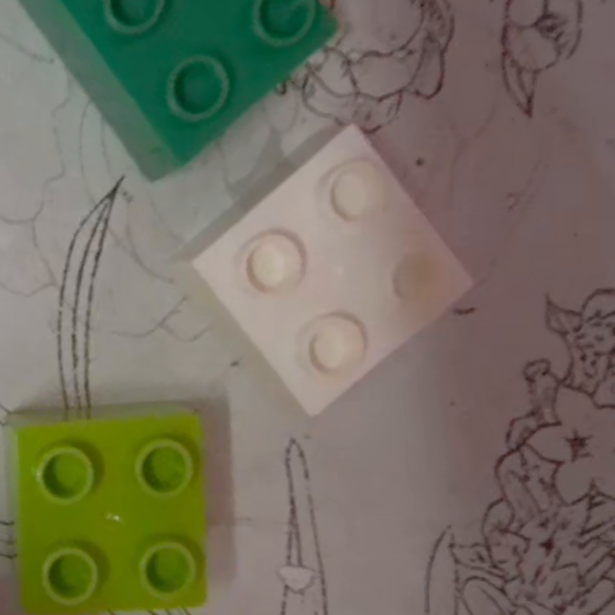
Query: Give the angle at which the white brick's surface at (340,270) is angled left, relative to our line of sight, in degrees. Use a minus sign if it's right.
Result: -22
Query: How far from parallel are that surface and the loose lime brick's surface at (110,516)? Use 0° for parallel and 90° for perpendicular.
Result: 4°.
